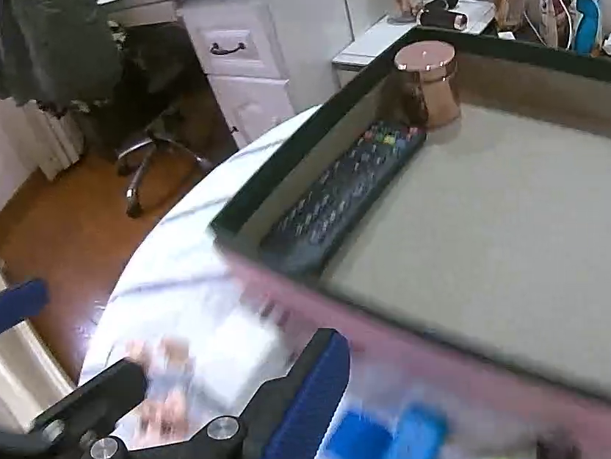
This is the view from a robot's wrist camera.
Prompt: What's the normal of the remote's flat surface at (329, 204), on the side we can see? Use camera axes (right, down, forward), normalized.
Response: x=-0.31, y=-0.66, z=-0.69

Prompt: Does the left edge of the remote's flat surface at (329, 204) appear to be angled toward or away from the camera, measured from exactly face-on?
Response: away from the camera

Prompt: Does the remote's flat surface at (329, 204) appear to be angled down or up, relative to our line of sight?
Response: up

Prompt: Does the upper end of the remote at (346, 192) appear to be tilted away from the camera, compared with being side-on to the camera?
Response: yes

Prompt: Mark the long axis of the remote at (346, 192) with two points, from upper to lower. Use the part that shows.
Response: (413, 119) and (281, 268)

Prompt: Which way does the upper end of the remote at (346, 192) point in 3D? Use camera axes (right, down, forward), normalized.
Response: x=0.61, y=-0.69, z=0.40

